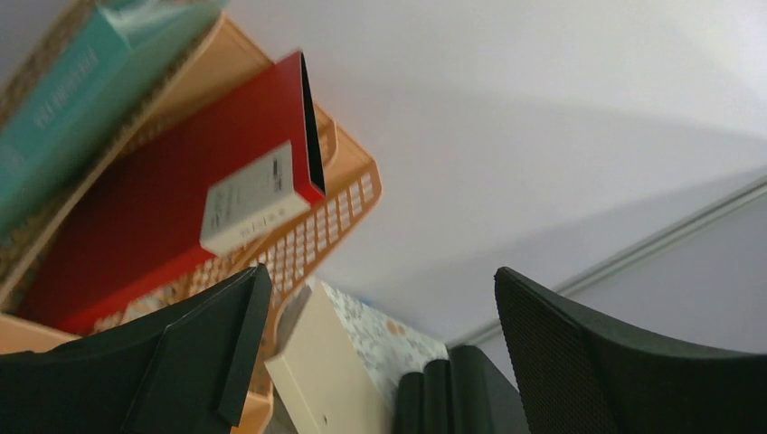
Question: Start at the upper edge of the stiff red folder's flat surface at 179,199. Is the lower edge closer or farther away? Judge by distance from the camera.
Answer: closer

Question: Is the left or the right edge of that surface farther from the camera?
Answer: left

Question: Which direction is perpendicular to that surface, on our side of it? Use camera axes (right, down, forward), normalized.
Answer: x=-0.42, y=-0.55, z=-0.72

